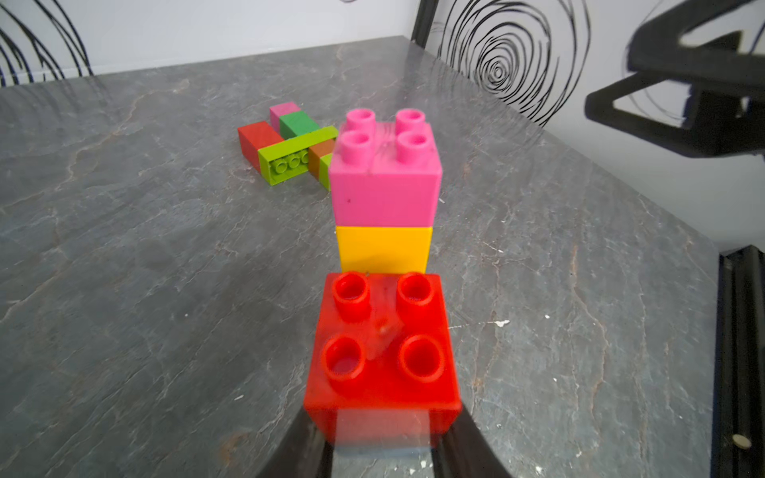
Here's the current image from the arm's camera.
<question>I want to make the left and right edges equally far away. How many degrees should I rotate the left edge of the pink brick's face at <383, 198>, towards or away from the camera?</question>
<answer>Turn it away from the camera by 1°</answer>
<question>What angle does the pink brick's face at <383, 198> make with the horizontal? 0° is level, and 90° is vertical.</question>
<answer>71°</answer>
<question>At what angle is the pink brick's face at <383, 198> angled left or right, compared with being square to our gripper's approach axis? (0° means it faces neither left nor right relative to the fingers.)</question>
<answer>0°</answer>
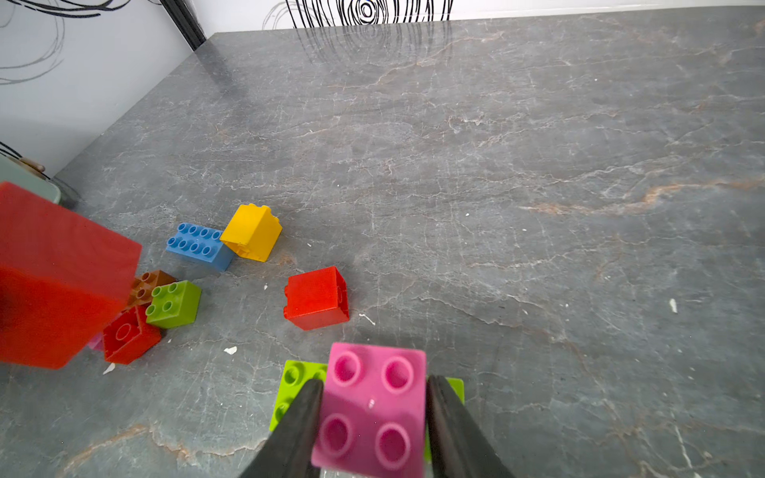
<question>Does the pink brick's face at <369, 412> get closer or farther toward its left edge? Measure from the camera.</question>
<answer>Farther</answer>
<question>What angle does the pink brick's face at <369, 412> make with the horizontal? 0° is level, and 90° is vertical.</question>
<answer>5°</answer>
